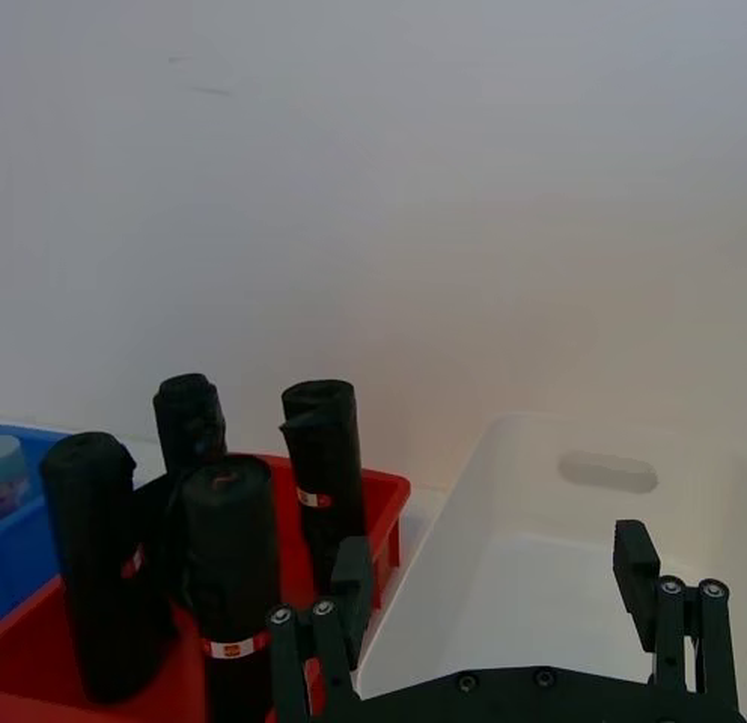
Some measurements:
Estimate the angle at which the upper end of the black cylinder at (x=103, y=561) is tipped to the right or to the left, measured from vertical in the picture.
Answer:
10° to the left
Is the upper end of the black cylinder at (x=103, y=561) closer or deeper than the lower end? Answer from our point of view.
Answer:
closer
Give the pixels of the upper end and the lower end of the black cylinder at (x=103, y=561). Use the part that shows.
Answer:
(x=80, y=433) and (x=126, y=697)
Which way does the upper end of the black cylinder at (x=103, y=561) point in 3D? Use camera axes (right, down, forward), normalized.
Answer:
x=0.03, y=-0.93, z=-0.37
